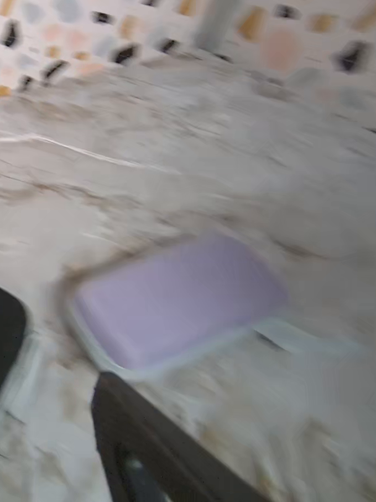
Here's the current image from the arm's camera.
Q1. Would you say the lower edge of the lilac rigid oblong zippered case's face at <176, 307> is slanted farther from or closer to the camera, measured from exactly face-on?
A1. closer to the camera

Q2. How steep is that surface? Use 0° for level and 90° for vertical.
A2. 2°

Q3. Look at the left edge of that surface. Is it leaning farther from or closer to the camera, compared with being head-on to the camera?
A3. closer to the camera

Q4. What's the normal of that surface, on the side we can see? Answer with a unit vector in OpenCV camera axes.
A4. x=0.44, y=-0.64, z=-0.64

